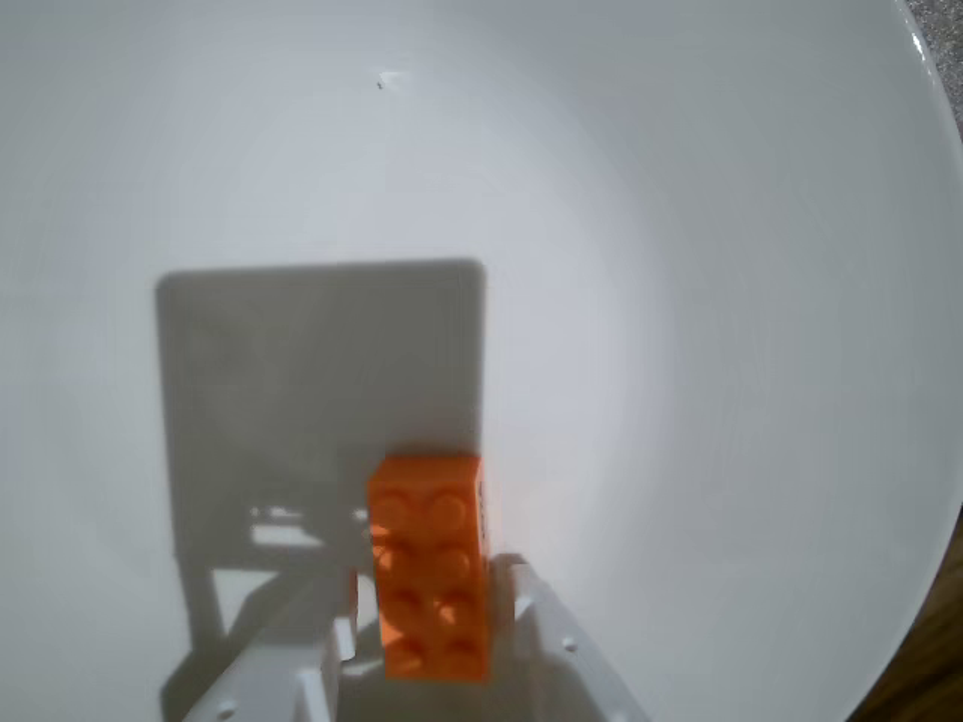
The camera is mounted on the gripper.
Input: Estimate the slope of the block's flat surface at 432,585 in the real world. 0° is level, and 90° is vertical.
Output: 5 degrees.
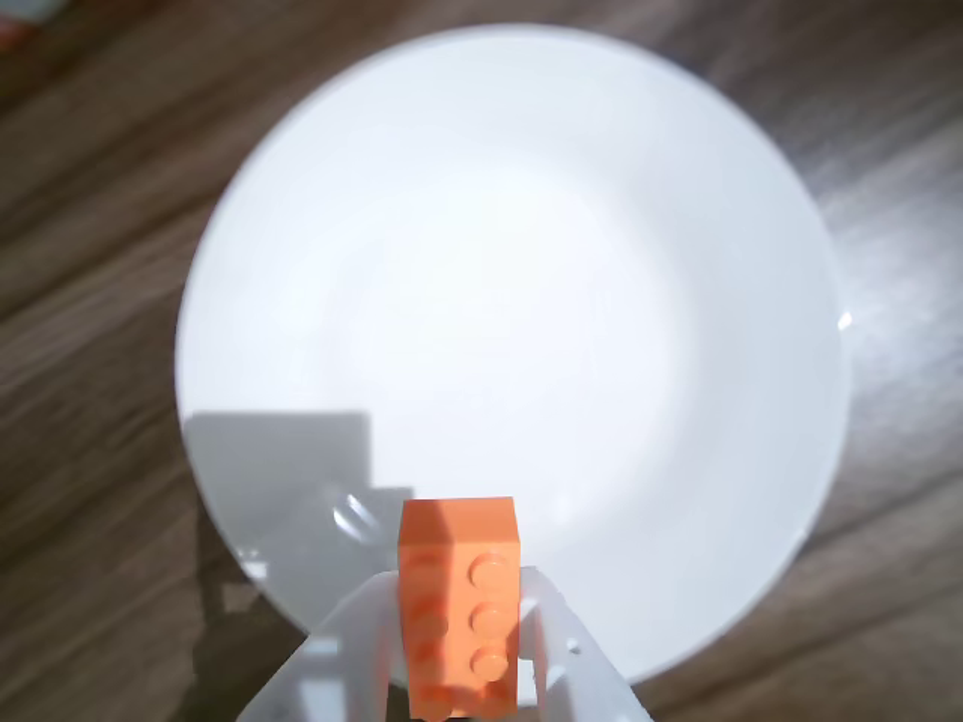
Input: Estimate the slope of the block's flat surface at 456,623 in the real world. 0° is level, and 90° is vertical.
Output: 22 degrees.
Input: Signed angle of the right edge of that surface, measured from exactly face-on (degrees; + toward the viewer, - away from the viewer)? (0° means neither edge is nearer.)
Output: -3
